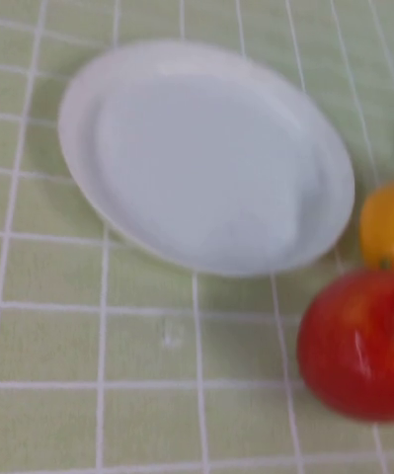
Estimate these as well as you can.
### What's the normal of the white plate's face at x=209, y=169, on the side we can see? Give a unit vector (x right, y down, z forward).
[0.26, -0.53, -0.81]

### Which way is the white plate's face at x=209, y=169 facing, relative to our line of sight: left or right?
Right

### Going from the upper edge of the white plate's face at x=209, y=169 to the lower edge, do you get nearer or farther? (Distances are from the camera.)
Nearer

